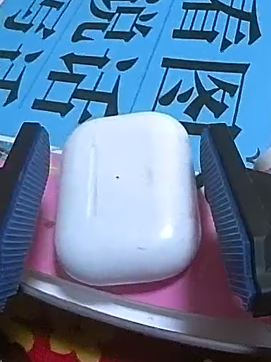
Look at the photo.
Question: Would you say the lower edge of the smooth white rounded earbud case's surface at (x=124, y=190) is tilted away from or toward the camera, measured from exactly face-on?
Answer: toward the camera

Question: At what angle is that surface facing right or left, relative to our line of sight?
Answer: 14° left

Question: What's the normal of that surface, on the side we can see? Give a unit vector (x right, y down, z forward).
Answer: [-0.19, -0.49, -0.85]

